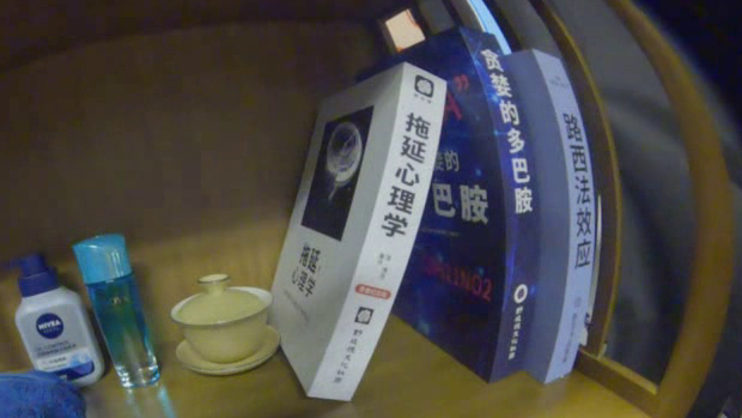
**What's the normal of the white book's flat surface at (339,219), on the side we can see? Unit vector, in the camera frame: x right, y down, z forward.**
[-0.85, -0.26, -0.45]

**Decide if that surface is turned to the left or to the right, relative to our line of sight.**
To the left.

